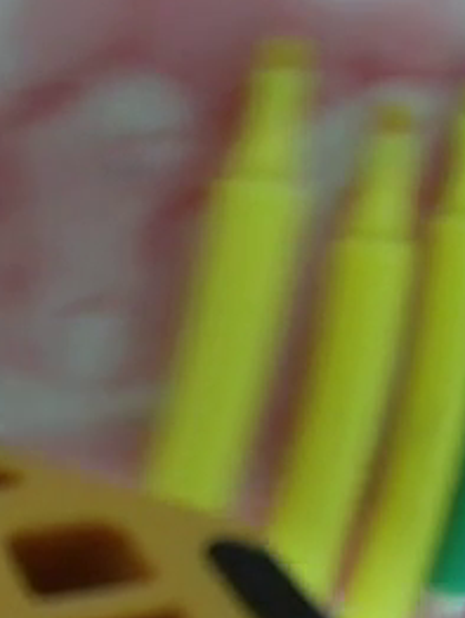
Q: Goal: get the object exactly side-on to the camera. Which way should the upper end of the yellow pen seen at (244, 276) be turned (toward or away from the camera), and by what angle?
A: Turn it 3° toward the camera.
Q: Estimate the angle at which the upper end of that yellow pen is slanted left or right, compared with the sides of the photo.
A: 12° right.
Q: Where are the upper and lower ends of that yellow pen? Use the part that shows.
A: (284, 40) and (182, 506)
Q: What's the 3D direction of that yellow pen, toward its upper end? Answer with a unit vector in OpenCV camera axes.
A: (0.19, -0.98, 0.01)
